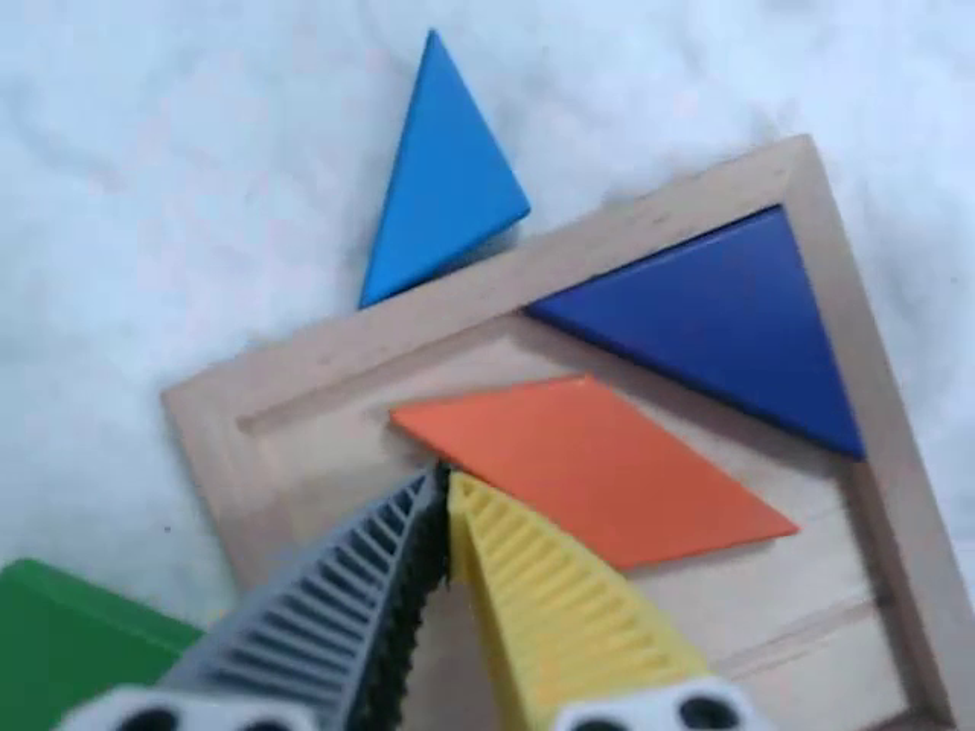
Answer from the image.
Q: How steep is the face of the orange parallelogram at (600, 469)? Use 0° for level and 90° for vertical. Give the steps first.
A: Normal (right, down, forward): x=0.04, y=0.01, z=-1.00
Up: x=0.06, y=0.01, z=-1.00
Result: 1 degree.
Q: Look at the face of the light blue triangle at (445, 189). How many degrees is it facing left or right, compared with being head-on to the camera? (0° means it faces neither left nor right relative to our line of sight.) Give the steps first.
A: Normal (right, down, forward): x=0.09, y=0.01, z=-1.00
Result: Right by 2 degrees.
